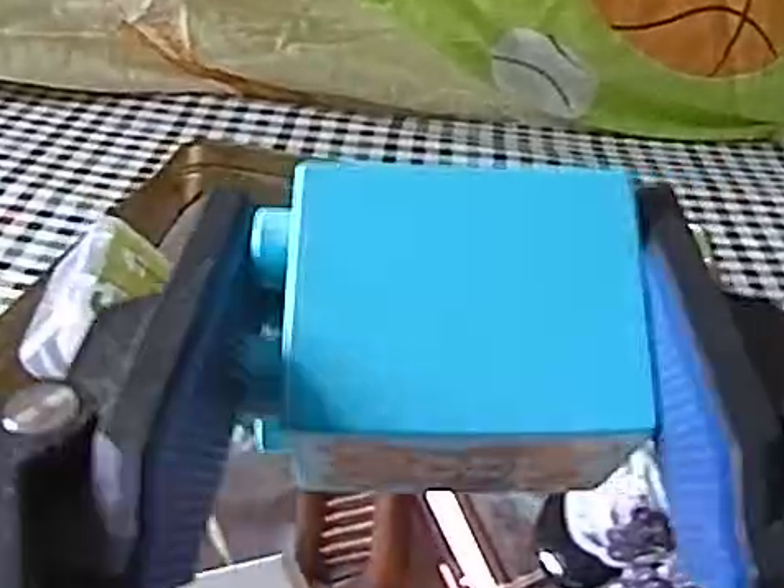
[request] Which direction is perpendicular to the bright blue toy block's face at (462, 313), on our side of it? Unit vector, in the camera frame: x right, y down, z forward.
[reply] (0.02, -0.38, -0.92)
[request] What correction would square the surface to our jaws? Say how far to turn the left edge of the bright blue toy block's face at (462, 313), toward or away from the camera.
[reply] Turn it 2° away from the camera.
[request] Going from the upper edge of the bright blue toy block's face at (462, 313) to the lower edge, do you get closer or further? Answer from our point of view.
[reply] Closer.
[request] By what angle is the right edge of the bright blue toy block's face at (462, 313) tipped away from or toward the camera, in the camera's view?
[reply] 5° away from the camera.
